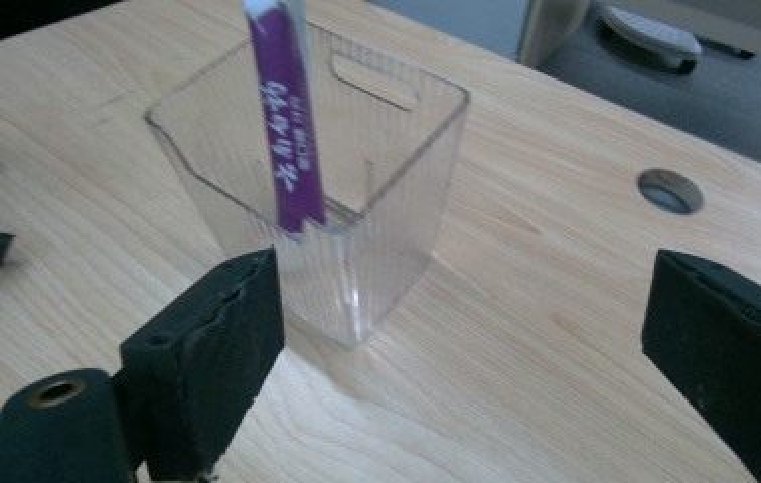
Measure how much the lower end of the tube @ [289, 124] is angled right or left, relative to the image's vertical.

right by 7 degrees

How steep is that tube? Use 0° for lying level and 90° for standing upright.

67 degrees

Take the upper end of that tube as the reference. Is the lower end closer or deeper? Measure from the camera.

deeper

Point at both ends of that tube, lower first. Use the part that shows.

[303, 233] and [273, 0]

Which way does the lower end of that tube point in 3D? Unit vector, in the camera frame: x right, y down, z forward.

x=0.03, y=0.88, z=0.48

